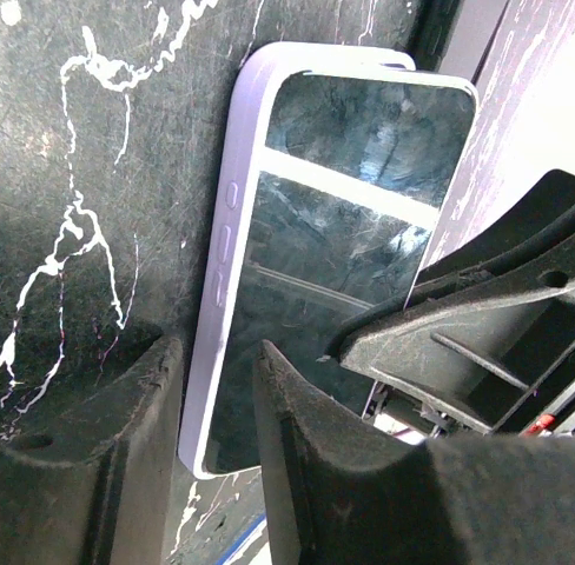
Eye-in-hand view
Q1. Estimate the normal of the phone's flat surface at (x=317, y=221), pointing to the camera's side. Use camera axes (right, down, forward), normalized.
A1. (0.50, 0.51, -0.70)

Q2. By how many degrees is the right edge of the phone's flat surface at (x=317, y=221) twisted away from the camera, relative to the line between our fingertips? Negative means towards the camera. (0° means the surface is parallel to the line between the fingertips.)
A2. 24

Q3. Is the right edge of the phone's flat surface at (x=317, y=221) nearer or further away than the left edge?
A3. Further away

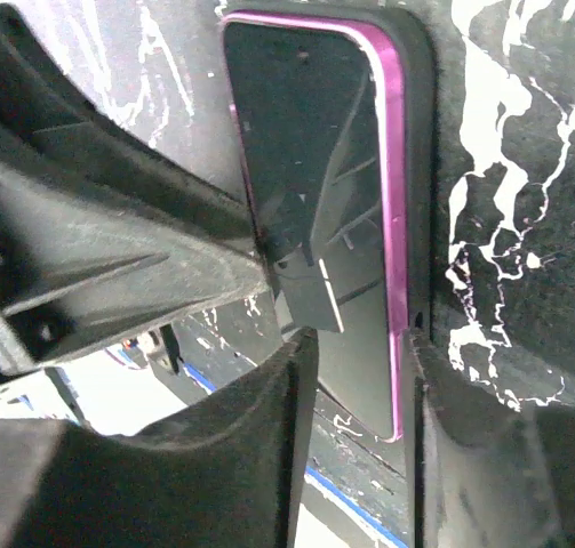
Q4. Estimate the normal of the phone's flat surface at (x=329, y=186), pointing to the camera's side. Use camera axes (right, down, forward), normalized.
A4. (-0.74, 0.45, -0.50)

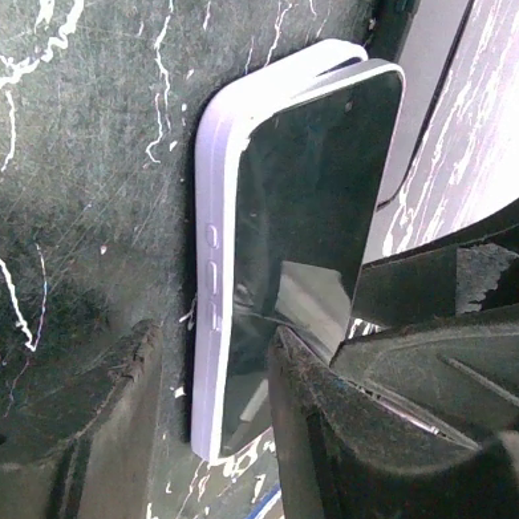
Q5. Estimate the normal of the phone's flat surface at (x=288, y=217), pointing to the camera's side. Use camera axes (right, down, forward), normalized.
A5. (0.70, 0.46, -0.55)

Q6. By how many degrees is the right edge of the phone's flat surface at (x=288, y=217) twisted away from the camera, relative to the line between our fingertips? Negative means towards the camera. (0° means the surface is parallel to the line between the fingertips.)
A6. 41

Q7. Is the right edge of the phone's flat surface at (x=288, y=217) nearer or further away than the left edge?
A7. Further away

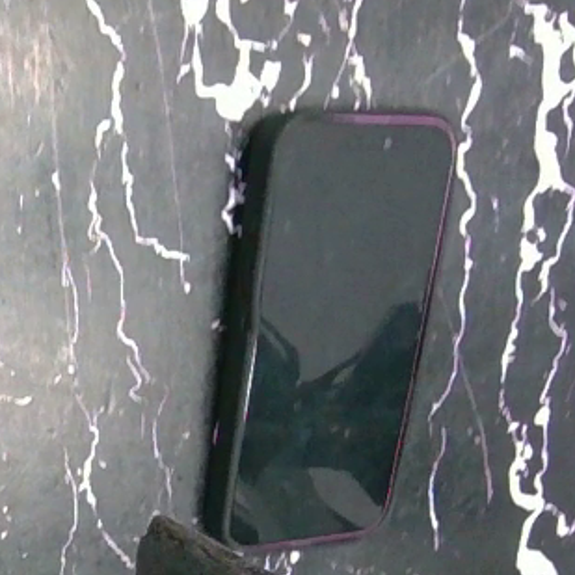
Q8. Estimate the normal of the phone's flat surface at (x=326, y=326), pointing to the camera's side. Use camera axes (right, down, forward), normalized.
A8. (0.62, 0.16, -0.77)

